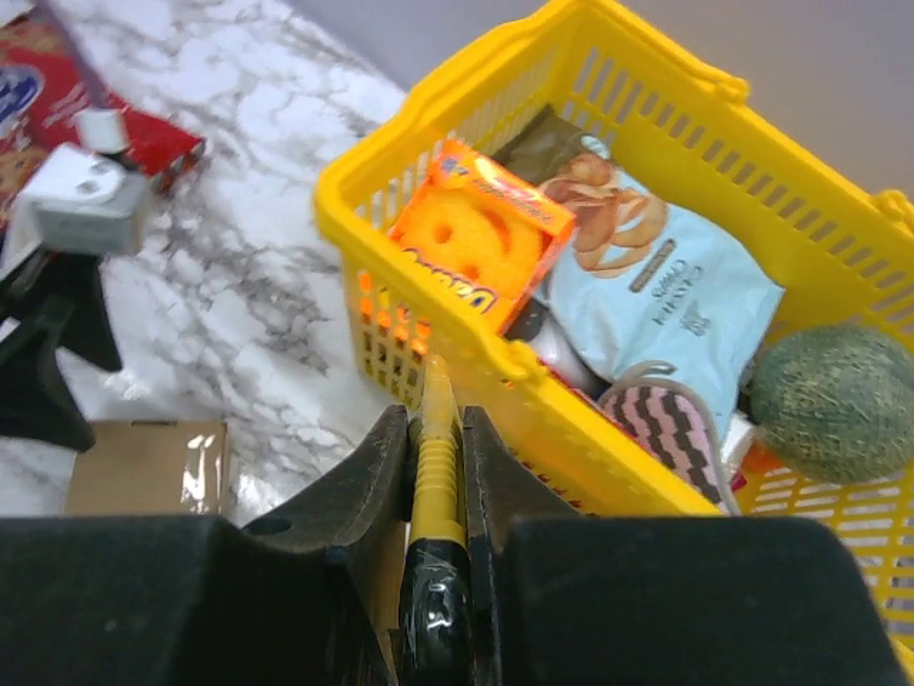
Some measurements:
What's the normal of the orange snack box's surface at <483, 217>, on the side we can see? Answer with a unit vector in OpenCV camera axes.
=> [-0.30, 0.08, -0.95]
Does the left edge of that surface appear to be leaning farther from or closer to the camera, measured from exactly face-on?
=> farther
